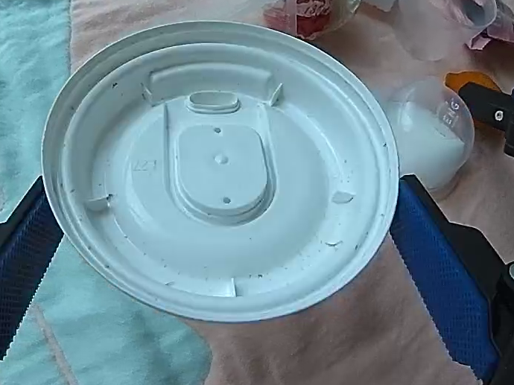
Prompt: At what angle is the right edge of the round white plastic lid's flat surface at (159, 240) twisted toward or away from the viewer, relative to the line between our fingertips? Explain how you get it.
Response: Normal (right, down, forward): x=0.13, y=-0.40, z=-0.91
Line between the fingertips: x=1.00, y=-0.01, z=0.09
Result: 3° away from the viewer

